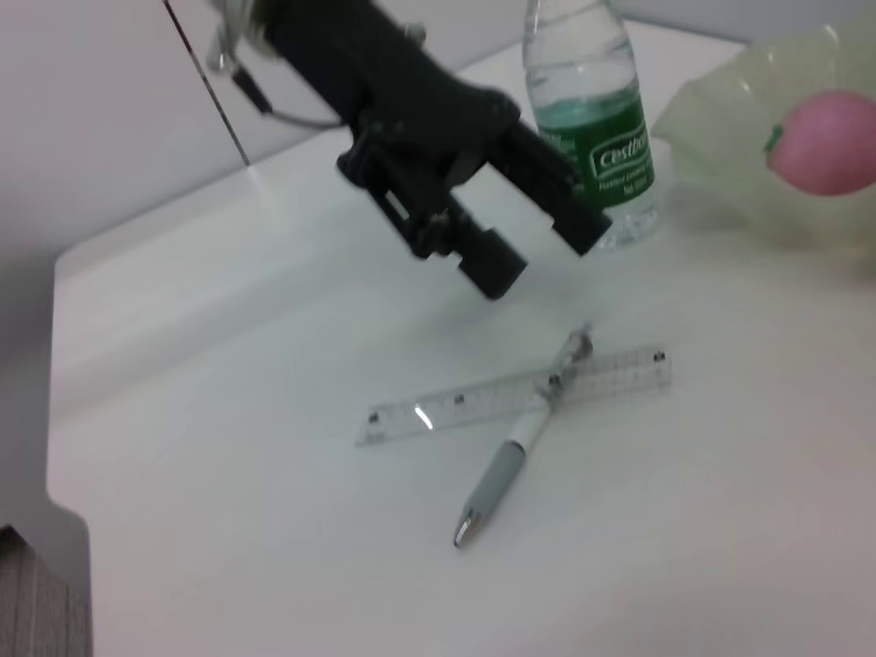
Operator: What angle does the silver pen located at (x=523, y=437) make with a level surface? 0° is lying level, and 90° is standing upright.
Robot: 3°
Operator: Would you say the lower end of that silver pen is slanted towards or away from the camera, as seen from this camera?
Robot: towards
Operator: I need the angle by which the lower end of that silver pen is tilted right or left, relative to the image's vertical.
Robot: 31° left
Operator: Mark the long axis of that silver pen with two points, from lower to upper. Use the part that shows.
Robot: (x=456, y=547) and (x=588, y=330)
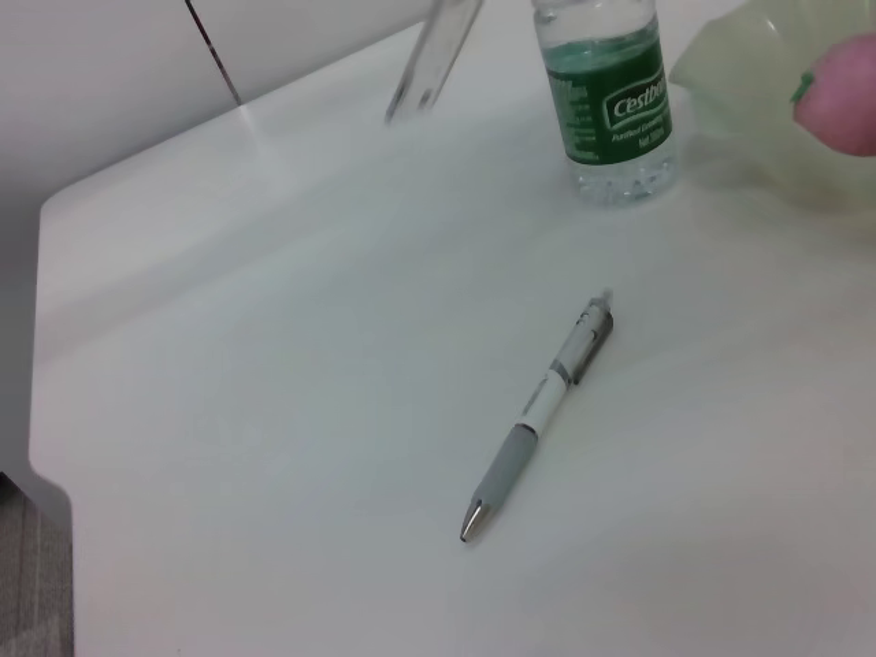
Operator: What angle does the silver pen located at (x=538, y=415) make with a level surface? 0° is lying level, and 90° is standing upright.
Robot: 0°
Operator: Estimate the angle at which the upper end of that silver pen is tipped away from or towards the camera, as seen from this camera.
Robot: 35° away
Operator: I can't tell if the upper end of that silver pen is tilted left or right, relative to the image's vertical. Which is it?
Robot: right
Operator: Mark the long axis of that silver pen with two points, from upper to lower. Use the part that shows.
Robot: (x=613, y=293) and (x=461, y=540)
